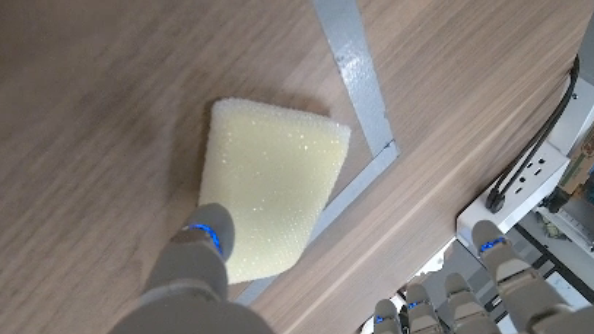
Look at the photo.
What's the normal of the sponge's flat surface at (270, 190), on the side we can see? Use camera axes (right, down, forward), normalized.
x=0.44, y=0.54, z=-0.72
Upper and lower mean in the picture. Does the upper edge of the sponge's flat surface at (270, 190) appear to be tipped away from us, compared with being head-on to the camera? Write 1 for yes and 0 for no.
0
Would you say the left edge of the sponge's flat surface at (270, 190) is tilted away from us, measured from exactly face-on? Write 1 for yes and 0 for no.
0
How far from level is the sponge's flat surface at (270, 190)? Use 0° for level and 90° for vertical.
5 deg.
